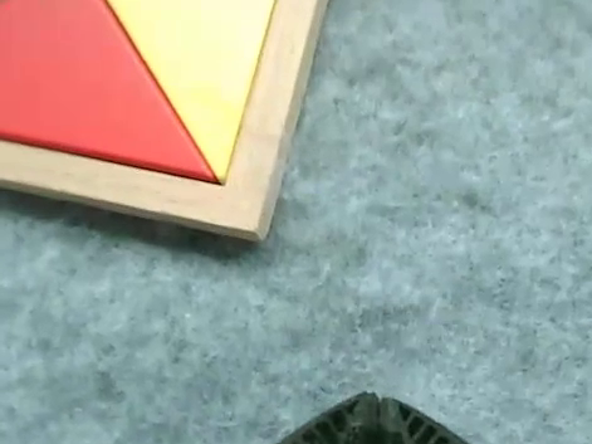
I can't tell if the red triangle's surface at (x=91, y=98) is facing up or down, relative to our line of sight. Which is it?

up

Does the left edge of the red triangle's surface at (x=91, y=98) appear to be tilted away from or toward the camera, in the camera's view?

away

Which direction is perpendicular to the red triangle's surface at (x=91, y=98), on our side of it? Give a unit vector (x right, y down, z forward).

x=-0.17, y=-0.27, z=-0.95

